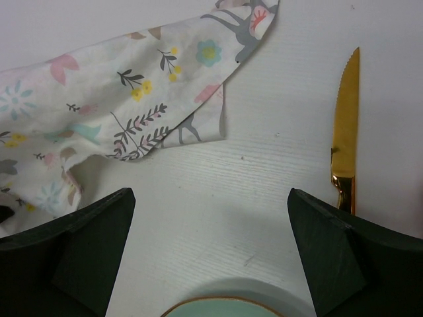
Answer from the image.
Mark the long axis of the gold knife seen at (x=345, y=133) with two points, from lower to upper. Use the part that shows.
(x=341, y=212) and (x=350, y=49)
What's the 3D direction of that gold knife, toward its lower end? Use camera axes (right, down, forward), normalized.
(-0.10, 0.99, -0.08)
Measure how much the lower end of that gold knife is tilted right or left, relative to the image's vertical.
Left by 3°
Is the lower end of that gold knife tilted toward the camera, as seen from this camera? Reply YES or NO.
YES
